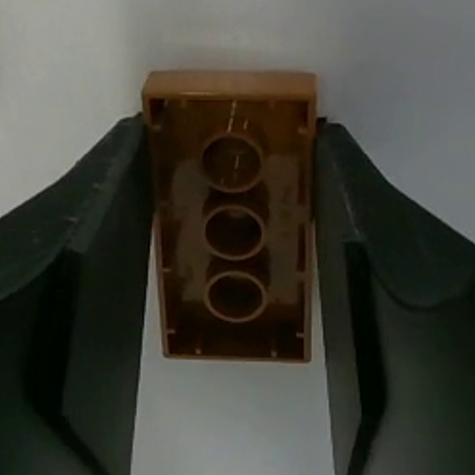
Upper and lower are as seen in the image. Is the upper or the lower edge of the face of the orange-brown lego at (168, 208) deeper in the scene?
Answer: lower
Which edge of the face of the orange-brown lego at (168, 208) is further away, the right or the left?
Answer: left
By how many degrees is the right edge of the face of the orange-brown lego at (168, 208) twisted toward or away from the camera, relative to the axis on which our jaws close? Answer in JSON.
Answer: {"direction": "toward", "degrees": 3}
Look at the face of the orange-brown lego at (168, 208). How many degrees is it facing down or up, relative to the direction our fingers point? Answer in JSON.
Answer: {"direction": "up", "degrees": 29}
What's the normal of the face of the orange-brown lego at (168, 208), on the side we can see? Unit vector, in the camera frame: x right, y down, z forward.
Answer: x=-0.08, y=0.58, z=-0.81
